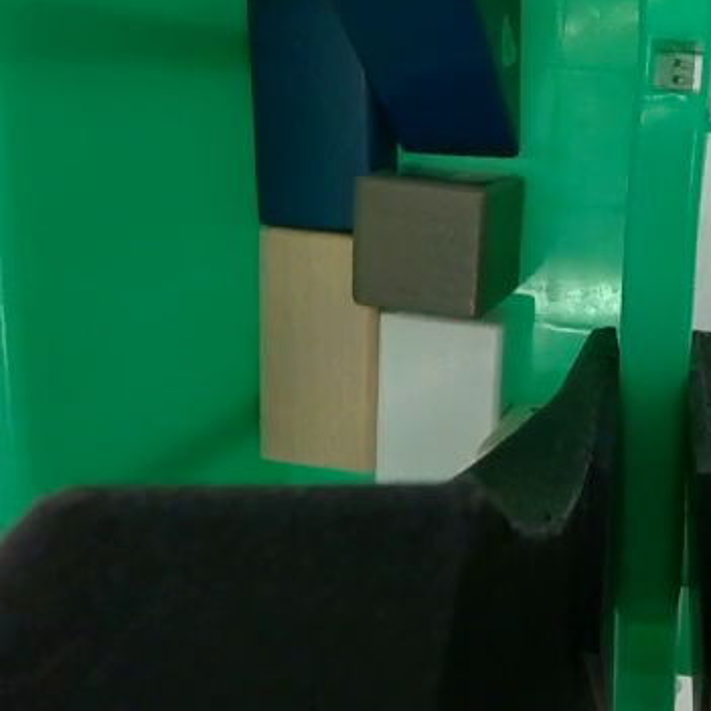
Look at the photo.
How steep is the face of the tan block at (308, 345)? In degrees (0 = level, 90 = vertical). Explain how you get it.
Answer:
Normal (right, down, forward): x=-0.33, y=0.28, z=-0.90
Up: x=-0.17, y=0.16, z=-0.97
Result: 12 deg
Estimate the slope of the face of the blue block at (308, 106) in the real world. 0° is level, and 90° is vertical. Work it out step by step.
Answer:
Normal (right, down, forward): x=-0.31, y=0.39, z=-0.87
Up: x=-0.17, y=0.16, z=-0.97
Result: 16 deg
